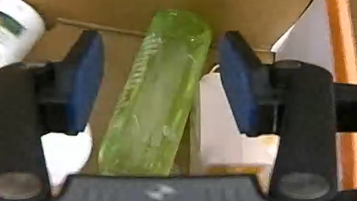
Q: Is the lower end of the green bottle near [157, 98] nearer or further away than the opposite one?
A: Nearer
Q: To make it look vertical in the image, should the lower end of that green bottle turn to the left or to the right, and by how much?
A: Turn it to the right by 19°
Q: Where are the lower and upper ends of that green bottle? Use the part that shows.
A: [127, 184] and [187, 10]
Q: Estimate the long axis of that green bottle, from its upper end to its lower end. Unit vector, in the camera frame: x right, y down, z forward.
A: [-0.28, 0.89, -0.36]
